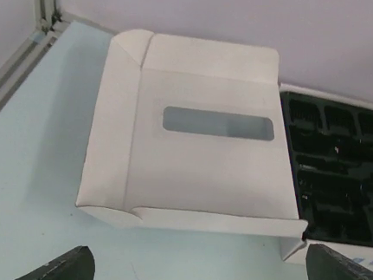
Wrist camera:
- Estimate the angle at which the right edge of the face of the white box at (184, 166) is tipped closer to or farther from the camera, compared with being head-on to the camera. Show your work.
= Normal (right, down, forward): (0.08, -0.68, -0.73)
Result: 6° farther
